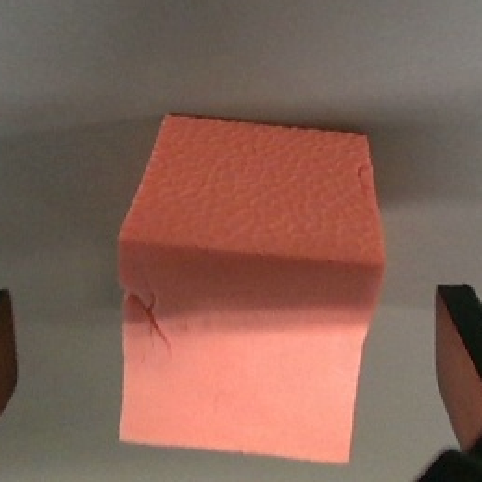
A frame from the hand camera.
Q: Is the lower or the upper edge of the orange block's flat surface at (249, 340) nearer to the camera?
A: the upper edge
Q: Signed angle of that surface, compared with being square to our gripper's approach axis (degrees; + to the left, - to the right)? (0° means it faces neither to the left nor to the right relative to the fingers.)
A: 4
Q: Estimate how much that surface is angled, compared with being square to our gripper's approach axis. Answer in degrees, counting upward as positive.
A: -12
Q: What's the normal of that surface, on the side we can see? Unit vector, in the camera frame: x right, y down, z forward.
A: [-0.09, 0.57, -0.82]
